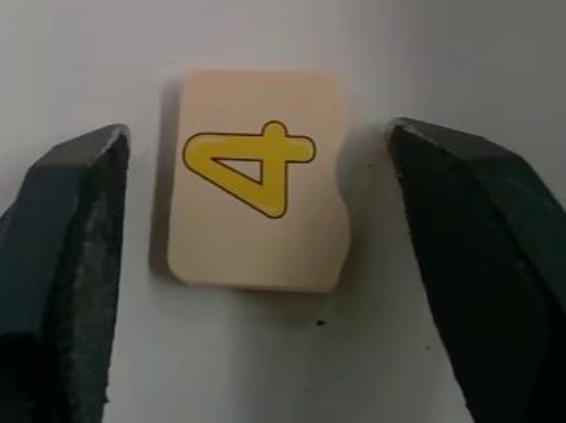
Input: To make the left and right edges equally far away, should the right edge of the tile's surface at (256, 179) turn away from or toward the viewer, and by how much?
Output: turn it 3 degrees toward the viewer
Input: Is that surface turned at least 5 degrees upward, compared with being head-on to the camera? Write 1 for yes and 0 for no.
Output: 1
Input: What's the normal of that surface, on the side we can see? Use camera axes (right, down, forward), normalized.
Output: (0.10, -0.23, -0.97)
